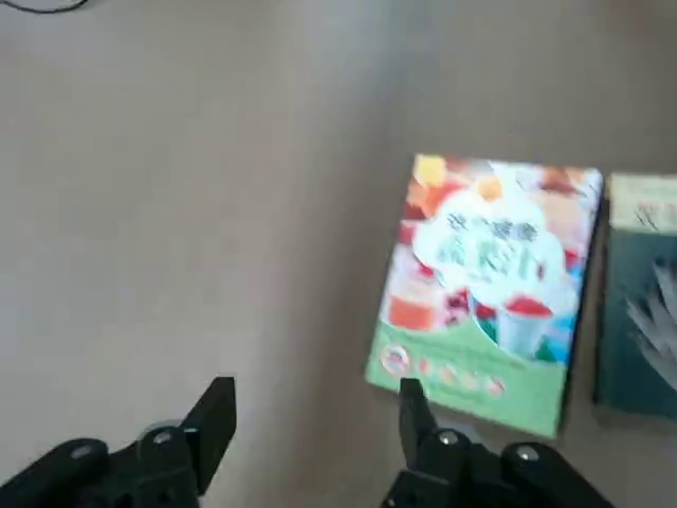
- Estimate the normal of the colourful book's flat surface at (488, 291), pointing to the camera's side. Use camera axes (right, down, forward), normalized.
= (-0.33, -0.20, -0.92)
